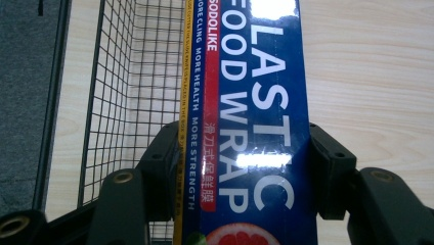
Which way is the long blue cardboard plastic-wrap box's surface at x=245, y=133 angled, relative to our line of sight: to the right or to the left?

Right

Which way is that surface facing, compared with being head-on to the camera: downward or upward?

Up

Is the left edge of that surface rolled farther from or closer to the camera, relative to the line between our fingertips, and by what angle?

7 deg closer

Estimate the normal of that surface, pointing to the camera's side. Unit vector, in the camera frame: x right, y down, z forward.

x=0.12, y=-0.22, z=-0.97

